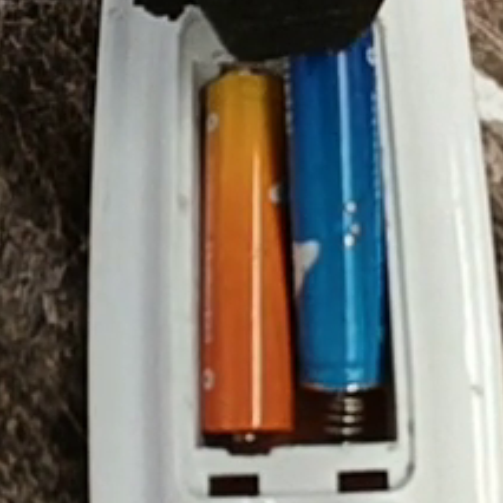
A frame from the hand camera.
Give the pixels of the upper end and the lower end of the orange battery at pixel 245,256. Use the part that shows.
245,71 and 246,440
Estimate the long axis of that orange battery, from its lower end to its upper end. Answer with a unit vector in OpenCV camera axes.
[0.00, -0.97, 0.26]
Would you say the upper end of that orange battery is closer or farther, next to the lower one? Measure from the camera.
Farther.
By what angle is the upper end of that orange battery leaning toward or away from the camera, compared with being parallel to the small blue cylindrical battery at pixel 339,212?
Away from the camera by 5°.
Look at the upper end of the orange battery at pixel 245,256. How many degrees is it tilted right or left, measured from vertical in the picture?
0°.
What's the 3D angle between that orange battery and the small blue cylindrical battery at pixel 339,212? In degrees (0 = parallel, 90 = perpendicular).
5°.
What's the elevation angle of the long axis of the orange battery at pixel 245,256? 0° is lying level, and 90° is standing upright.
0°.
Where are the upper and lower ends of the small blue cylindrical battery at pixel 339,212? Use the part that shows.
333,34 and 343,391
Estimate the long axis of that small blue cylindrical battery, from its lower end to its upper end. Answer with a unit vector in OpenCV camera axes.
[-0.01, -0.99, 0.17]
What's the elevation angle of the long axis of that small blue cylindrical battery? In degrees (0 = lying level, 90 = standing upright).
5°.
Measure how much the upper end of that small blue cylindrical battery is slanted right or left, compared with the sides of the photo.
Left by 2°.
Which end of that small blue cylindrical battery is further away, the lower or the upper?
The upper end.
